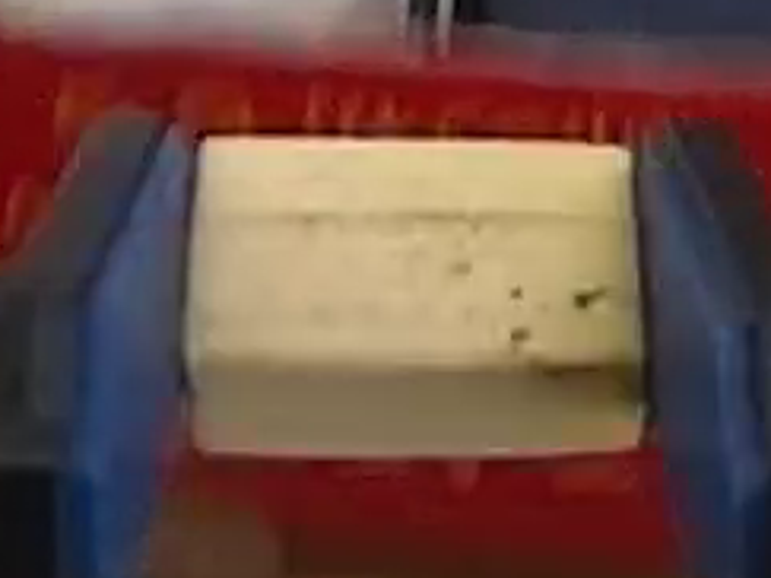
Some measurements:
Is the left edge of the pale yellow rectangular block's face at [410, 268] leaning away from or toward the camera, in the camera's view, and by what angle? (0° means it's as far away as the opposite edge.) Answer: 2 deg toward
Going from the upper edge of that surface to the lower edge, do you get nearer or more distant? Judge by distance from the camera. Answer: Nearer
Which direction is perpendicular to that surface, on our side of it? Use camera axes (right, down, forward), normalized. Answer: x=0.02, y=-0.59, z=-0.81
